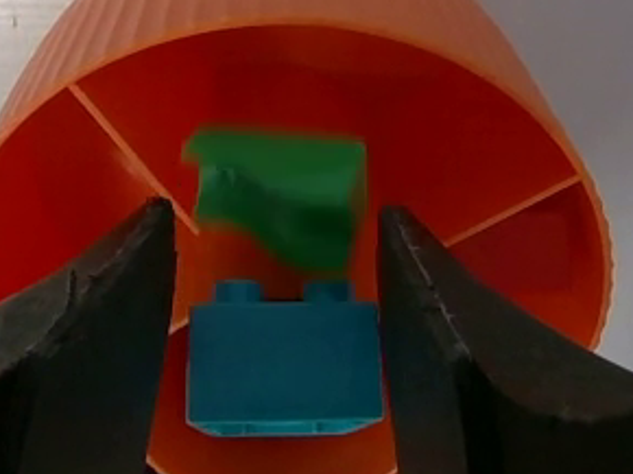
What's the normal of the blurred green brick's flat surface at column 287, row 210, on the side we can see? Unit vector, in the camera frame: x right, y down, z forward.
(-0.14, 0.26, -0.96)
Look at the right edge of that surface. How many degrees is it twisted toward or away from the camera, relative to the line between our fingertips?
8° toward the camera
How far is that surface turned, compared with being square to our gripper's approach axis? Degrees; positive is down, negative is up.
-43
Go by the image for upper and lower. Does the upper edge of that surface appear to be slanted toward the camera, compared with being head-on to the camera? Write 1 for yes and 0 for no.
1
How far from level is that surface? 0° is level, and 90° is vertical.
26°
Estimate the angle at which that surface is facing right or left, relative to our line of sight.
10° left
